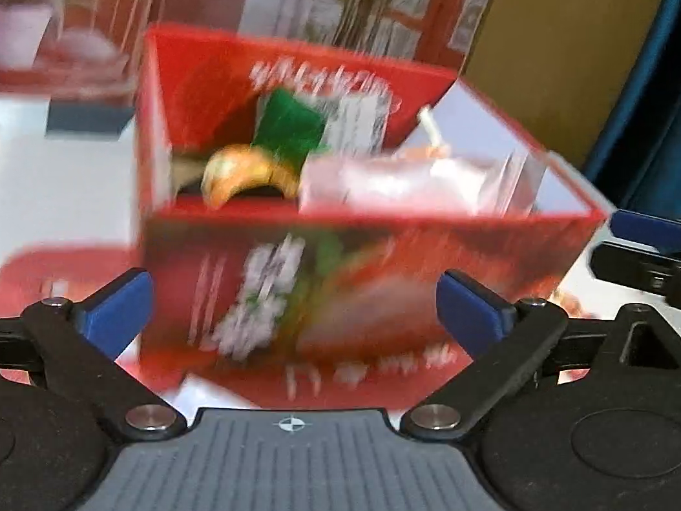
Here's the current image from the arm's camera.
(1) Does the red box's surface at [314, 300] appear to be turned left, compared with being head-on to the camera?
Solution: no
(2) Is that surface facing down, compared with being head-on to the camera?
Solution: yes
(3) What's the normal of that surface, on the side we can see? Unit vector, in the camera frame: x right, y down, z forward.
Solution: (0.31, 0.70, -0.64)
